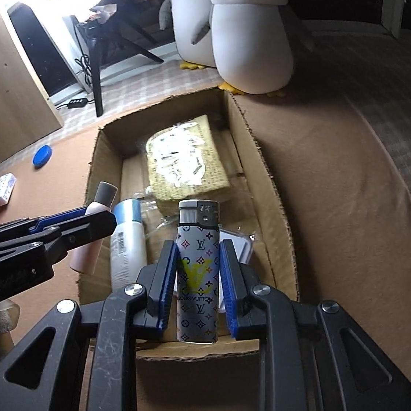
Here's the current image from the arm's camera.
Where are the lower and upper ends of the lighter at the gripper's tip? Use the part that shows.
[196, 343] and [199, 199]

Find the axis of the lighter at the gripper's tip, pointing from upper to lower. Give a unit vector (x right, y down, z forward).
(-0.01, 0.97, -0.23)

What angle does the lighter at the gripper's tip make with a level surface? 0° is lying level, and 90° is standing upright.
13°

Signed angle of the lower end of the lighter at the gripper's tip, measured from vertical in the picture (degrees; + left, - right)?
1

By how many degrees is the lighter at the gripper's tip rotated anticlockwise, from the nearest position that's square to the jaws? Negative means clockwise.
-1

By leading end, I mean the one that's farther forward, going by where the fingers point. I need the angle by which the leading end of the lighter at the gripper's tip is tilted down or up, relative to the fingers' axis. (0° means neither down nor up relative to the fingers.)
58° up

